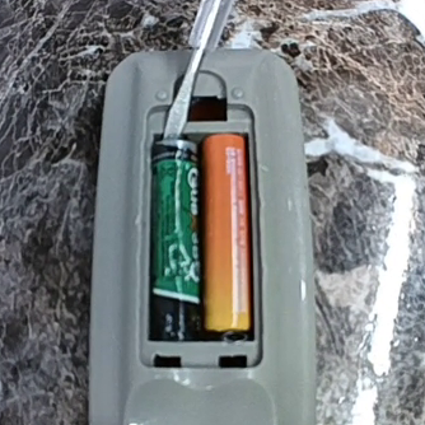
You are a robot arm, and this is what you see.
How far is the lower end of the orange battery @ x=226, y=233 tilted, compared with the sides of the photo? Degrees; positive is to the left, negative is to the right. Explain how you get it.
Ends: lower x=229, y=332; upper x=222, y=134
Result: -2
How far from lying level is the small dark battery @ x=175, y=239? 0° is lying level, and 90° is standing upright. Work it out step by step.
Ends: lower x=177, y=340; upper x=173, y=139
Axis, upper to lower (right, down, forward): (0.04, 0.97, -0.26)
Up: (0.01, -0.29, -0.96)
Result: 2°
